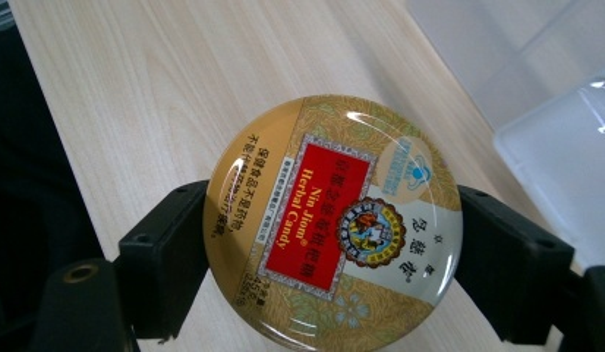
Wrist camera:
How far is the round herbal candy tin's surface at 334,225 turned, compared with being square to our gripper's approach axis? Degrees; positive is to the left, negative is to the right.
5
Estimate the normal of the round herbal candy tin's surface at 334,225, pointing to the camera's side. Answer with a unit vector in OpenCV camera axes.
(-0.04, -0.16, -0.99)
